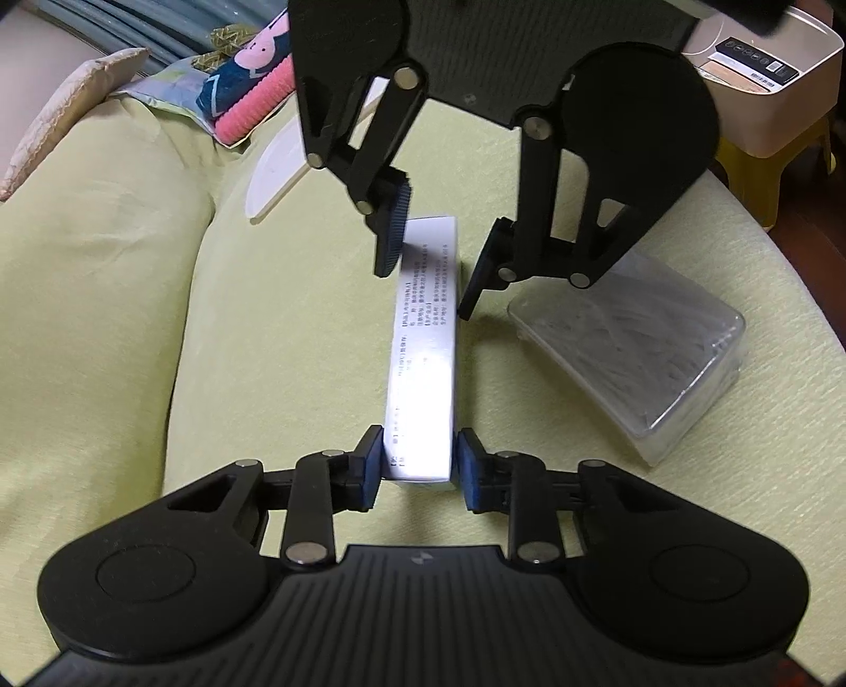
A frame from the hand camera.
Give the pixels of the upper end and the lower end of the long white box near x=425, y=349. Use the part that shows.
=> x=434, y=215 and x=417, y=482
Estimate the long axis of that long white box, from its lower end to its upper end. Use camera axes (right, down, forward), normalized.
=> x=0.06, y=-0.91, z=0.41
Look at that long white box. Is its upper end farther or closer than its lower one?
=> farther
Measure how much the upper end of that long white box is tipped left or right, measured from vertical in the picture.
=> right by 4°
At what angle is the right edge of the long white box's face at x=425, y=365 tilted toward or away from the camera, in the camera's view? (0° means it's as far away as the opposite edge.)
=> toward by 6°
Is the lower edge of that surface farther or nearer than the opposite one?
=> nearer
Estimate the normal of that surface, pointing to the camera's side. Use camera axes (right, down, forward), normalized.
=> x=-0.10, y=-0.41, z=-0.91
